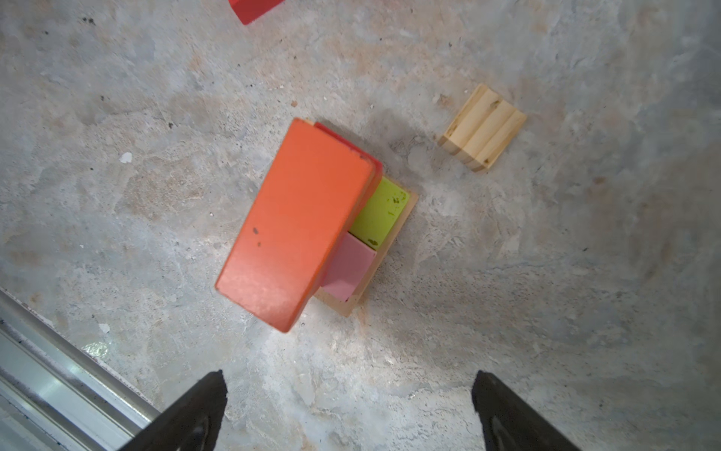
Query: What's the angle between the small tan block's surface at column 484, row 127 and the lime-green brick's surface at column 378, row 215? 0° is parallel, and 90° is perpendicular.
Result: 4°.
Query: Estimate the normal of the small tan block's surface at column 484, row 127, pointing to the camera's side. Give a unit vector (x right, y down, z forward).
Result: x=-0.07, y=0.00, z=-1.00
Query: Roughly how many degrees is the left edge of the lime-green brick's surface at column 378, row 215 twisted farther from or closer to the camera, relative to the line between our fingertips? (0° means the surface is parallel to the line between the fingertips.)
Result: Farther from the camera by 4°.
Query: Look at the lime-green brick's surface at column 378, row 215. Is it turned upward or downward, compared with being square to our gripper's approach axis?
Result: Upward.
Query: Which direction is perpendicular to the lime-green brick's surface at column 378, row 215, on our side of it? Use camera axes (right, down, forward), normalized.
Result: x=0.00, y=0.01, z=-1.00
